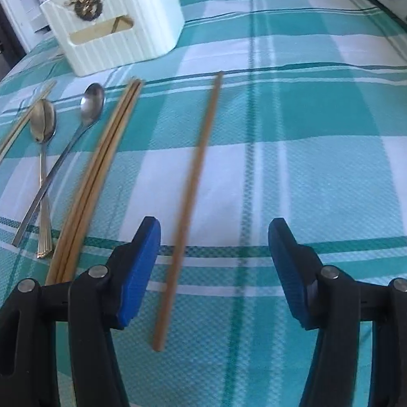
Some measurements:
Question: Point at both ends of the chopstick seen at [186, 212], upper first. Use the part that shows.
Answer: [219, 71] and [157, 351]

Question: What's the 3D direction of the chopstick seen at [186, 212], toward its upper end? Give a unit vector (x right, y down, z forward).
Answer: (0.17, -0.88, 0.45)

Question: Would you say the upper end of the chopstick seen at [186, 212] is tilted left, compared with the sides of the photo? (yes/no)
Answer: no

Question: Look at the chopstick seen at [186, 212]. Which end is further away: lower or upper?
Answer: the upper end

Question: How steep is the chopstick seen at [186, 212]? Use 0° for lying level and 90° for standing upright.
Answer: 1 degree

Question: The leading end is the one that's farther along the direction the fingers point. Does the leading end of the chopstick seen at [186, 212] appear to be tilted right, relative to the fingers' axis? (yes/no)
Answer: yes

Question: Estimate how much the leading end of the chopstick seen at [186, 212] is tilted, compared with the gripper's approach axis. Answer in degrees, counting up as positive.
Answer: 37

